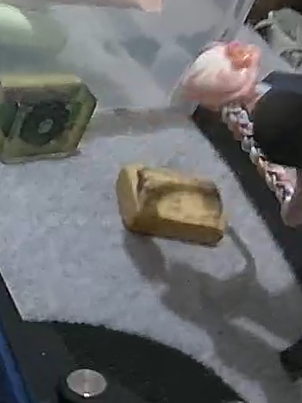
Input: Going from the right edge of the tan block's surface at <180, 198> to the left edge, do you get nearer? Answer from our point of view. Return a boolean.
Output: True
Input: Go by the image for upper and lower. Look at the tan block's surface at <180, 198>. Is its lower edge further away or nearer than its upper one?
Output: Nearer
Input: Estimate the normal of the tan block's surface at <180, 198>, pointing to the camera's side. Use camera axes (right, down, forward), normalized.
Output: (0.47, -0.56, -0.68)
